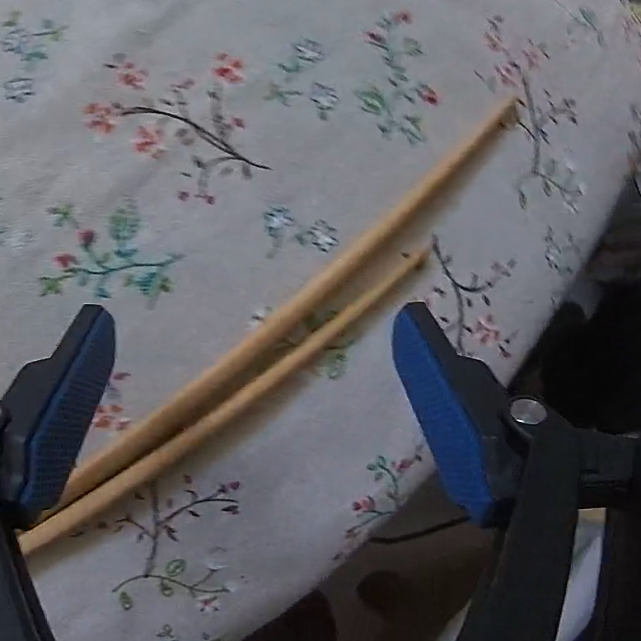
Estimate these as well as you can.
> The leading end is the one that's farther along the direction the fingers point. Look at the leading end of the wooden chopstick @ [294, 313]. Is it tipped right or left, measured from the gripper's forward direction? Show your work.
Ends: right [514, 97]; left [54, 503]
Axis, left to right (right, down, forward): x=0.72, y=-0.67, z=0.19
Fingers: x=-0.13, y=-0.52, z=0.85
Result: Right.
